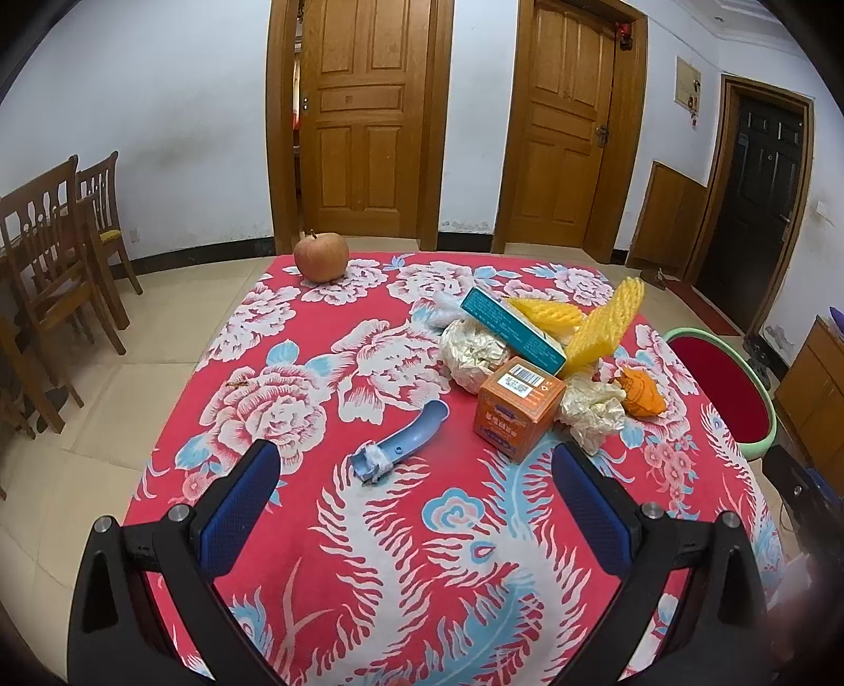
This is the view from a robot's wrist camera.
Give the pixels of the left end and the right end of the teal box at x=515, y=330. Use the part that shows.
x=466, y=295 and x=562, y=366
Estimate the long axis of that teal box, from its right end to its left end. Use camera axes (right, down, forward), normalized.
(-0.81, -0.58, 0.07)
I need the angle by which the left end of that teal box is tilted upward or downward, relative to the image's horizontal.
Upward by 36 degrees
